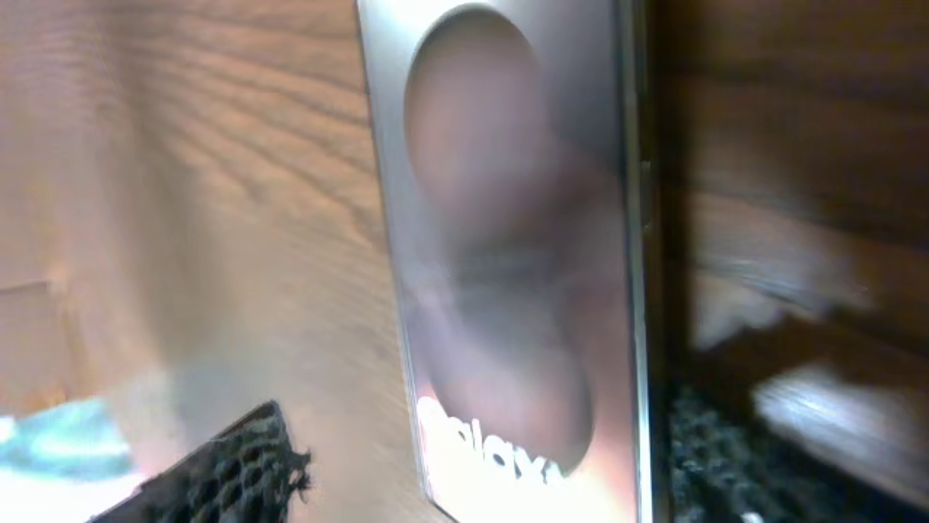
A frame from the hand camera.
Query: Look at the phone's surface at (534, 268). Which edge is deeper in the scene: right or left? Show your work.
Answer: Normal (right, down, forward): (-0.68, 0.24, -0.70)
Result: The left edge.
